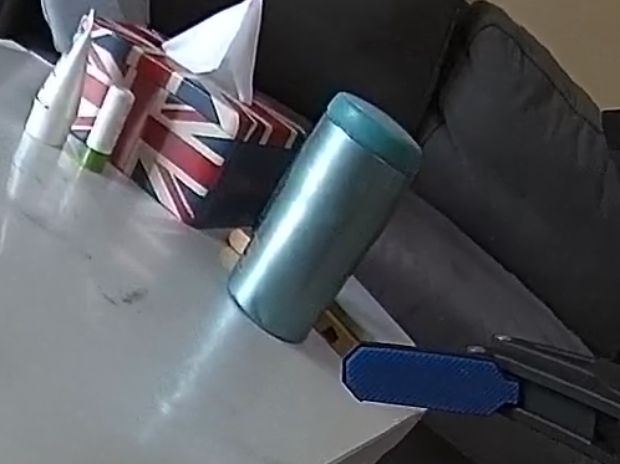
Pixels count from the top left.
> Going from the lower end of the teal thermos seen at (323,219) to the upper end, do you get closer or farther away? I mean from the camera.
Closer.
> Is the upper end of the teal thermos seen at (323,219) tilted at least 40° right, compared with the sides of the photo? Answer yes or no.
No.
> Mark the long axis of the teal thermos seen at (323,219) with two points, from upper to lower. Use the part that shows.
(384,112) and (256,324)
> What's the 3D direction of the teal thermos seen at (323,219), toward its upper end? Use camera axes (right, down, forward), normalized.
x=0.54, y=-0.79, z=-0.30
